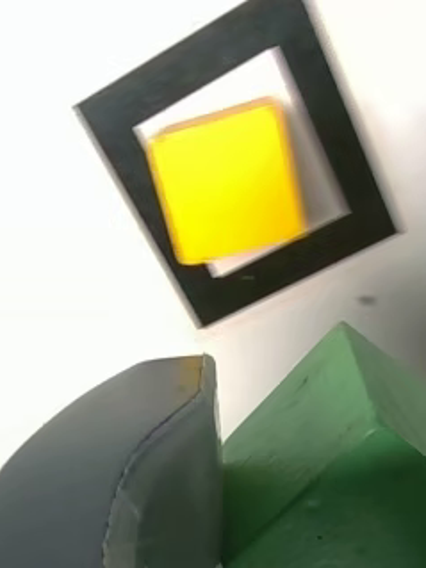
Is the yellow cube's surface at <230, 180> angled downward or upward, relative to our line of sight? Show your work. Normal (right, down, forward): (-0.08, 0.28, -0.96)
Result: Down.
